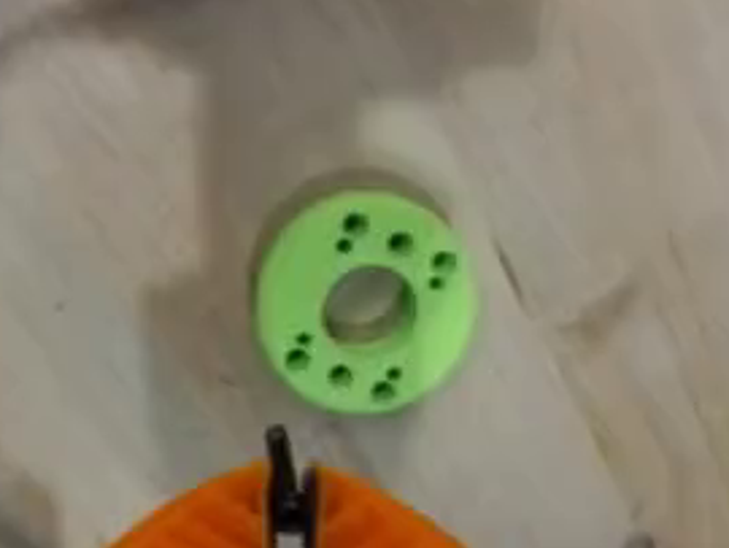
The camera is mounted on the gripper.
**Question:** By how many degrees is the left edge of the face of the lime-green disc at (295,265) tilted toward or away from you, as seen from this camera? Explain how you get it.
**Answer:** Normal (right, down, forward): (0.18, 0.22, -0.96)
Result: 7 degrees toward

